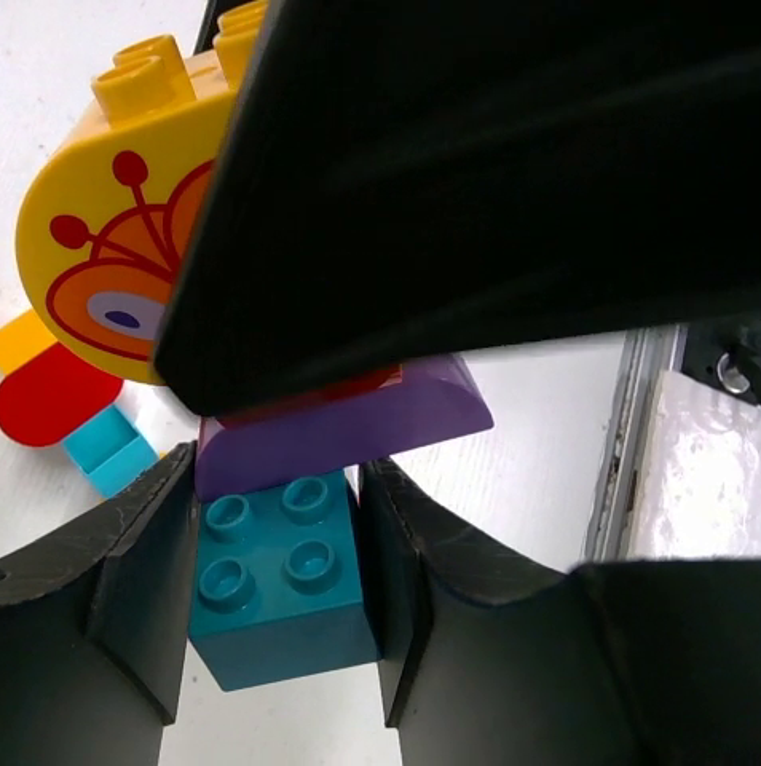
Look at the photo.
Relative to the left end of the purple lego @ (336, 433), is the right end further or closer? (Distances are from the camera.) closer
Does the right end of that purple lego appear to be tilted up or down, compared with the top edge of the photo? up
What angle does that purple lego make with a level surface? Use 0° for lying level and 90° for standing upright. 29°
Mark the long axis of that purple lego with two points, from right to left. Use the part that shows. (482, 389) and (192, 476)
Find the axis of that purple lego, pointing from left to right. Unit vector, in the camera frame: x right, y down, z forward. (0.95, -0.30, -0.11)
